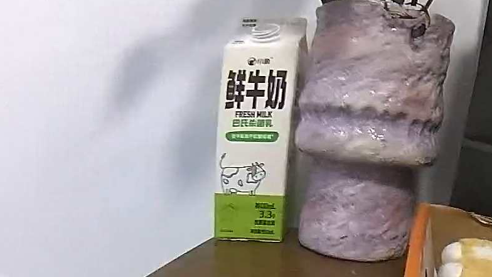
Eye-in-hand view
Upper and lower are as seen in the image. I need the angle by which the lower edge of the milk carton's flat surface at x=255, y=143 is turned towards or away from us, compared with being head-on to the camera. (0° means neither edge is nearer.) away by 4°
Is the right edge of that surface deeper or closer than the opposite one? closer
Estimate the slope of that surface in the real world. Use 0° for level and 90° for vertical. 89°
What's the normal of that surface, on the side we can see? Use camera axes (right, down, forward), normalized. [-0.27, 0.05, -0.96]
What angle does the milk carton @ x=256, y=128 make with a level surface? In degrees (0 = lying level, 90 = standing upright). 88°
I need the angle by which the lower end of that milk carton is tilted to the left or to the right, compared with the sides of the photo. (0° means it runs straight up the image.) left by 3°
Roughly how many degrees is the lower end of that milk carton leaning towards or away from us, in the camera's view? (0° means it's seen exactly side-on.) away by 2°
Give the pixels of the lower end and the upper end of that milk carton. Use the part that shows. x=252, y=241 and x=266, y=17
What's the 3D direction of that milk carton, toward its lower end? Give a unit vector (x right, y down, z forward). [-0.01, 1.00, 0.05]
